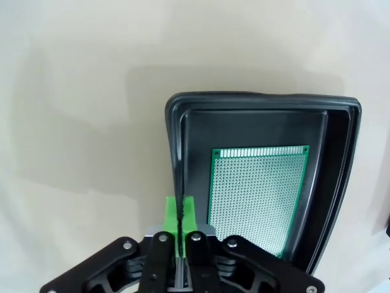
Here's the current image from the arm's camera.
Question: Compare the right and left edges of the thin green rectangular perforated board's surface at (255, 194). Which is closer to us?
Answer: left

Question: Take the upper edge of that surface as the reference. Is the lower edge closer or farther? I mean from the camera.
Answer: farther

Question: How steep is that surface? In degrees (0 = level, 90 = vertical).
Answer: 0 deg

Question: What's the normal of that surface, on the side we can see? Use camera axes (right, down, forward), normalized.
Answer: [0.14, 0.32, -0.94]

